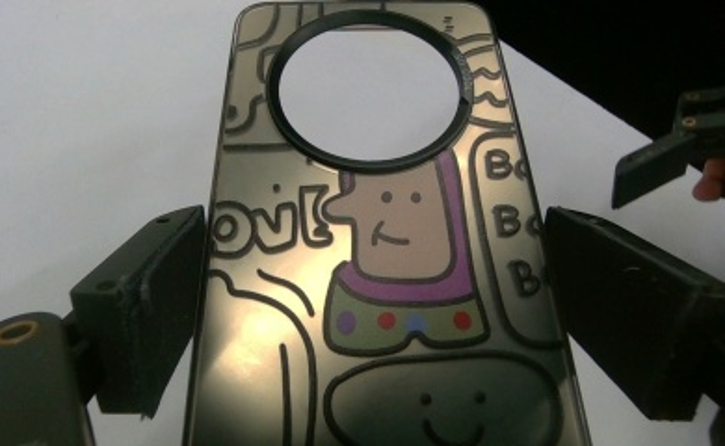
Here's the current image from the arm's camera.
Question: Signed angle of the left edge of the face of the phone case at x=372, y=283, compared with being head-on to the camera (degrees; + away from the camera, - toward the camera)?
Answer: -5

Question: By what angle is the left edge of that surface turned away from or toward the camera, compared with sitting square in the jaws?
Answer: 1° away.

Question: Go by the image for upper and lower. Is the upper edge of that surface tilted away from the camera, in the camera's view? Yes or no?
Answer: Yes.

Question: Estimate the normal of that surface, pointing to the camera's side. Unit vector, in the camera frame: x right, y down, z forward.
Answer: (0.06, -0.41, -0.91)

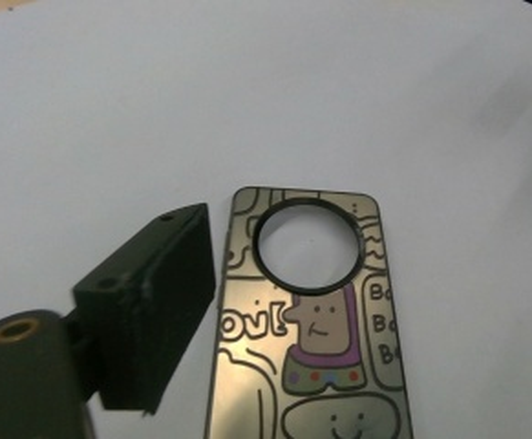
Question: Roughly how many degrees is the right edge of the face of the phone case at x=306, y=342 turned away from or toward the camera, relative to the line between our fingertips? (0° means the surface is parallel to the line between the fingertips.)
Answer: 9° away.

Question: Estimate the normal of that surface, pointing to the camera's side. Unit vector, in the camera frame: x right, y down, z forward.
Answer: (0.02, -0.58, -0.81)

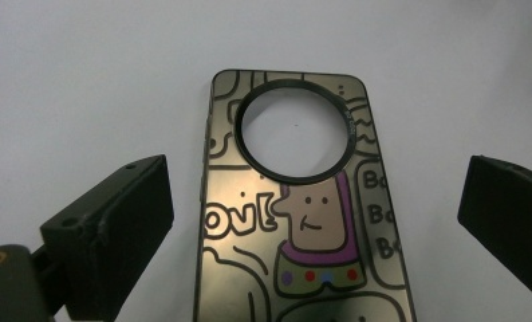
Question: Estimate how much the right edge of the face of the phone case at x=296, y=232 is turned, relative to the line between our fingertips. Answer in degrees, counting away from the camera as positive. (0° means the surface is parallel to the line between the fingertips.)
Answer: 6

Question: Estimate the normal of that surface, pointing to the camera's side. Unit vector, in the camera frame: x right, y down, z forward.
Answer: (0.06, -0.45, -0.89)

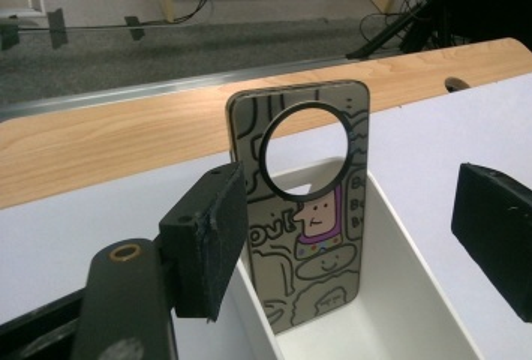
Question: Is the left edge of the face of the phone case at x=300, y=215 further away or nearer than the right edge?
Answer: Nearer.

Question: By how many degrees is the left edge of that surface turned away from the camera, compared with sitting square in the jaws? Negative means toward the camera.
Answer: -26

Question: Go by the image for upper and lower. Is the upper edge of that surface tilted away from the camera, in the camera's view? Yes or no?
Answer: No.

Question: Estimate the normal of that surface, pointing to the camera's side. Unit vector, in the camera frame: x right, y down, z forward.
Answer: (0.32, 0.39, -0.86)

